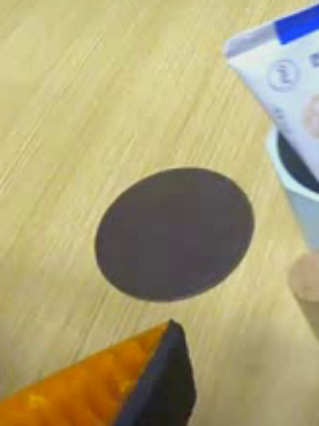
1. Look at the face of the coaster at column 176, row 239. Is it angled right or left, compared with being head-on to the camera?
left
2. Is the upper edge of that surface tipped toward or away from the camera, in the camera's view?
away
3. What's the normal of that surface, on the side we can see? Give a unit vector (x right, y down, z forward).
[-0.37, -0.54, -0.76]
